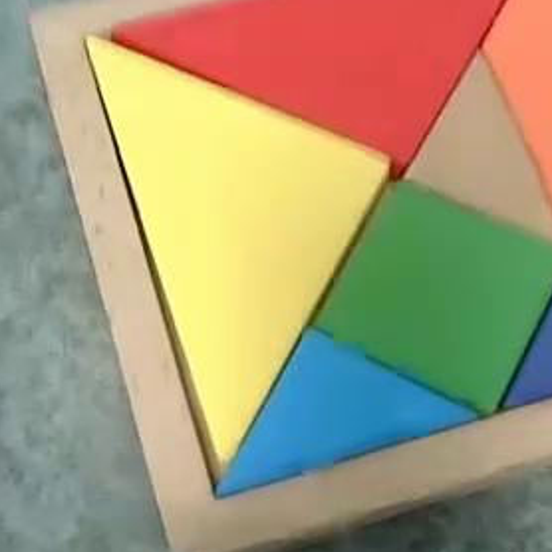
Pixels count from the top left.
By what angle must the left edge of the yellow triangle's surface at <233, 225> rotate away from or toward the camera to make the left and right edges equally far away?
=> Turn it toward the camera by 5 degrees
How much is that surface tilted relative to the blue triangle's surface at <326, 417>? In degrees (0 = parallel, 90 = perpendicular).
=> 1 degree
